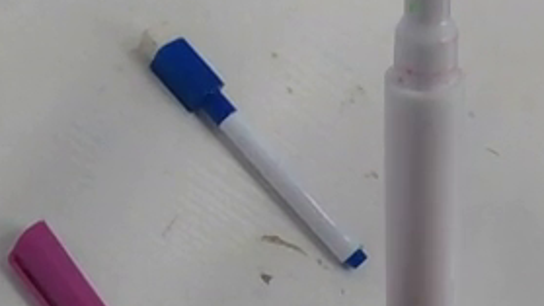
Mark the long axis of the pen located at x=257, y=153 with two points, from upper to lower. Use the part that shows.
x=148, y=31 and x=358, y=267

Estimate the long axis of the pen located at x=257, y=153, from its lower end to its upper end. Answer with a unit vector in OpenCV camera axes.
[-0.66, -0.75, 0.06]

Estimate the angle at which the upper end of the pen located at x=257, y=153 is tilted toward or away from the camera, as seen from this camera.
away from the camera by 4 degrees

